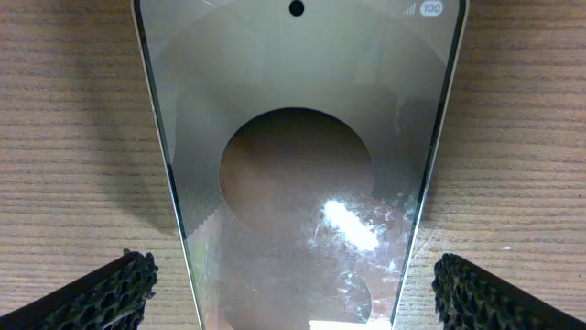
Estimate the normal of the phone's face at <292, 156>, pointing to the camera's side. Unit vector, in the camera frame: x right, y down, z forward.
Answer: (-0.06, 0.40, -0.92)
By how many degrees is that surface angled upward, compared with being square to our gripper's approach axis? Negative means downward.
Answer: 3
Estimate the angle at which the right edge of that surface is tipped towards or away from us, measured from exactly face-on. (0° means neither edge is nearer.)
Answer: towards us by 4°
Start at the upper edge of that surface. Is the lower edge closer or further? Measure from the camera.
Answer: further
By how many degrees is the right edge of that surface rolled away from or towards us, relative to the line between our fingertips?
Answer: towards us by 3°
